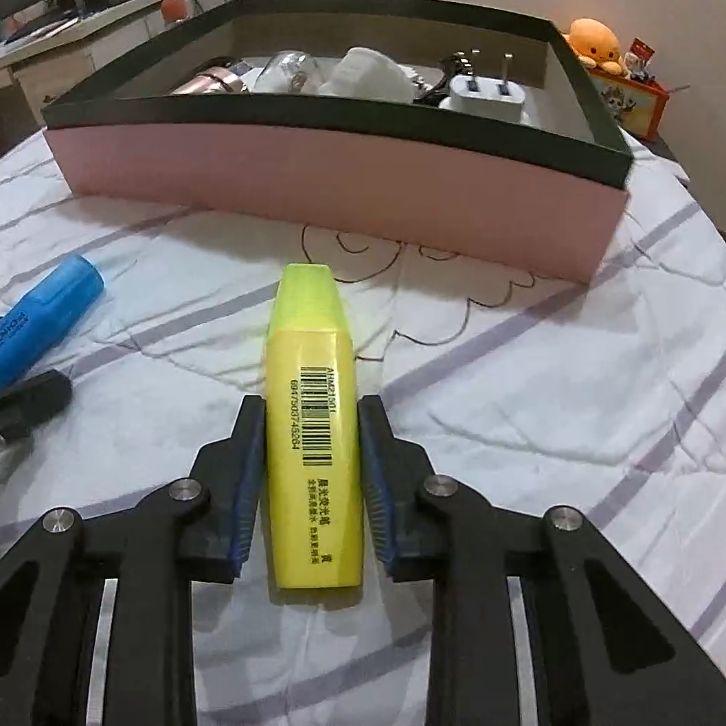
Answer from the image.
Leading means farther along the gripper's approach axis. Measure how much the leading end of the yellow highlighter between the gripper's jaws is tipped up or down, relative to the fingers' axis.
Up by 43°
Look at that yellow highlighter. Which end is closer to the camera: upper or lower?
Lower
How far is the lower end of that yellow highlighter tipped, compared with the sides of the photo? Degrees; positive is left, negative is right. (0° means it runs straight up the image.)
-3
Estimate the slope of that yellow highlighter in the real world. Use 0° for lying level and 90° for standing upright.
8°
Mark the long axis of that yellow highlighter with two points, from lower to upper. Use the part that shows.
322,588 and 303,263
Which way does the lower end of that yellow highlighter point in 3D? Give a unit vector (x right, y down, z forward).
[0.11, 0.91, -0.40]
